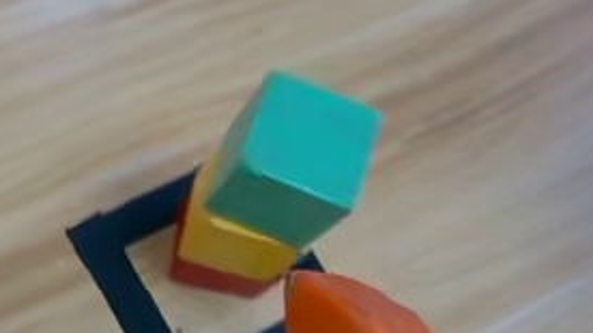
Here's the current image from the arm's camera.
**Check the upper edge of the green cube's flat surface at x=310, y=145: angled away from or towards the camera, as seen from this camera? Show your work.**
Normal (right, down, forward): x=0.36, y=-0.42, z=-0.84
Result: Away

